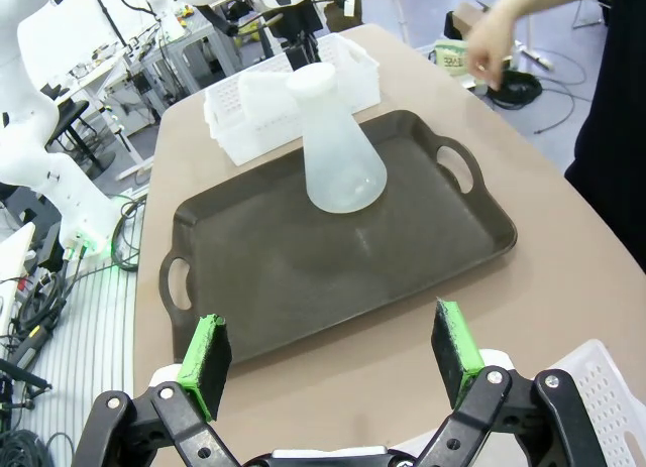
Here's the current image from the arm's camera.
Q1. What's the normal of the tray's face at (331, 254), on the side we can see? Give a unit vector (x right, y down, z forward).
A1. x=-0.29, y=-0.59, z=-0.75

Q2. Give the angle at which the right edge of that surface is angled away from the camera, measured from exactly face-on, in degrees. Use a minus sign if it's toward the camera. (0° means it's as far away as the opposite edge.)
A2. -19

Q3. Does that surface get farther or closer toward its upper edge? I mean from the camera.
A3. farther

